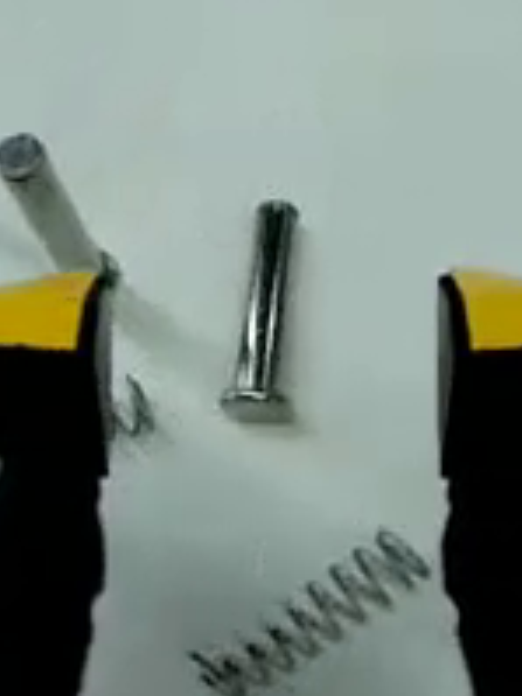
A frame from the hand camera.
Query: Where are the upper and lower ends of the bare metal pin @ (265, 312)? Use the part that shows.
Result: (279, 200) and (251, 422)
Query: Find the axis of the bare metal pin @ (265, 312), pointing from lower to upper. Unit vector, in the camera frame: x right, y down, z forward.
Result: [0.11, -0.91, 0.40]
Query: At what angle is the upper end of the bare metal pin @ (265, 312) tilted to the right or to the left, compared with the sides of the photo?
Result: Right by 7°.
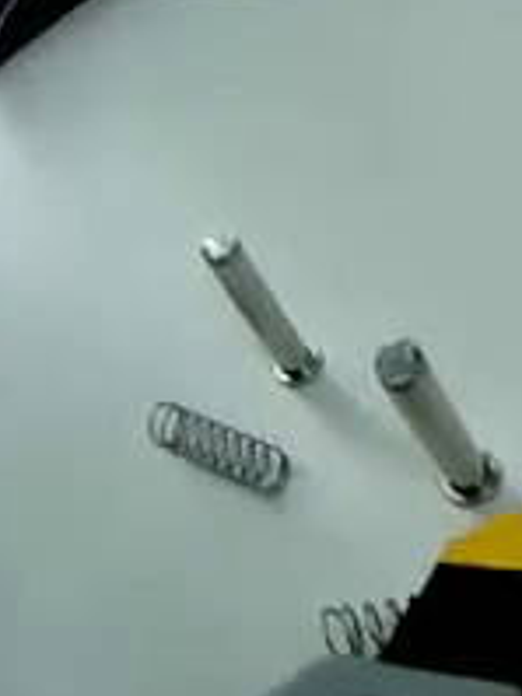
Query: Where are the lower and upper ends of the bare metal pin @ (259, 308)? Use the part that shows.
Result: (308, 379) and (214, 235)
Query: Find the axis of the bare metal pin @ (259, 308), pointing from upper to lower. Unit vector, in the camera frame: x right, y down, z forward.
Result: [0.44, 0.58, 0.69]
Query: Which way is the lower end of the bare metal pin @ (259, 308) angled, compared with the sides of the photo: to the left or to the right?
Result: Right.
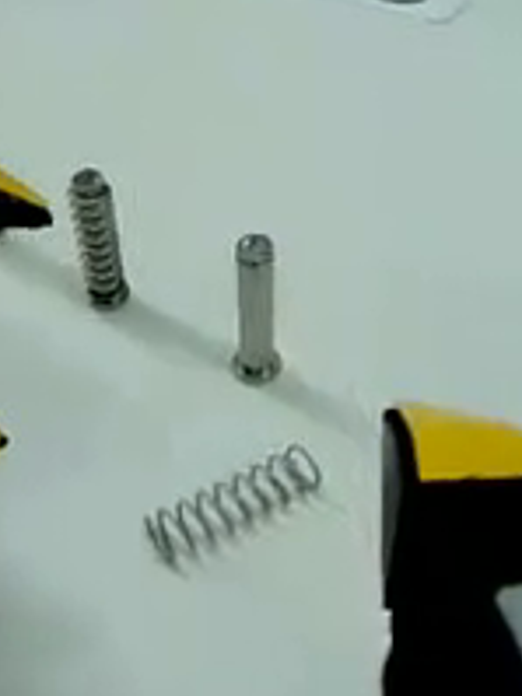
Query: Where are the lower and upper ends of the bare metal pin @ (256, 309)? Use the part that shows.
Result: (257, 383) and (253, 235)
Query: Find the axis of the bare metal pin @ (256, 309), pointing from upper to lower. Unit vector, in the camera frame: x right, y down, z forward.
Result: [0.02, 0.65, 0.76]
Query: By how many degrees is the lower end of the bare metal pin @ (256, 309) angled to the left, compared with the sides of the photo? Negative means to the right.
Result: -2
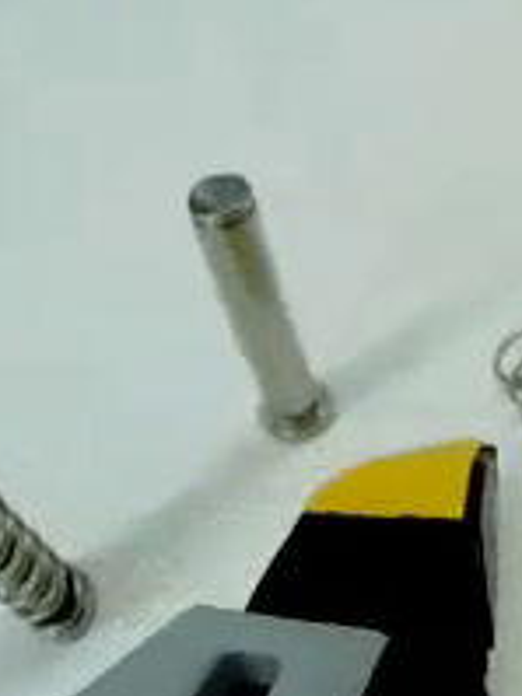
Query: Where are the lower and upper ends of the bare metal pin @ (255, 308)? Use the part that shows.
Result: (309, 437) and (211, 175)
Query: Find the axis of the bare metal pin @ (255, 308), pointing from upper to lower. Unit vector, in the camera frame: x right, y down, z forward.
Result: [0.25, 0.64, 0.72]
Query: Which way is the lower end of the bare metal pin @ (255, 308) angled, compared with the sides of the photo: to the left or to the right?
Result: Right.
